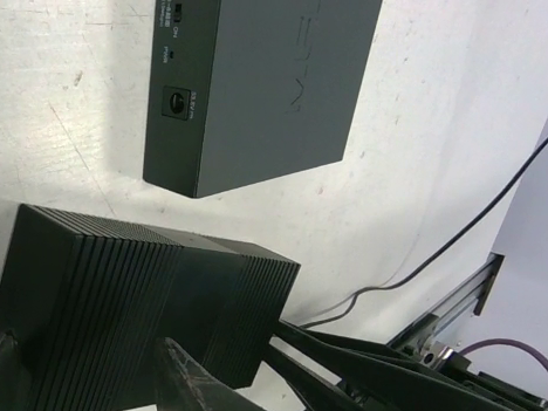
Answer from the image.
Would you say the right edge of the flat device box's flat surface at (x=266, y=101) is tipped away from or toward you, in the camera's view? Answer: away
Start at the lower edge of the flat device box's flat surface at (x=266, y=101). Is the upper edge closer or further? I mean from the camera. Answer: closer
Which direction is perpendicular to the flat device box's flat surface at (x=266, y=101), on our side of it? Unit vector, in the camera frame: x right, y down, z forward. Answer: [0.82, 0.29, -0.49]
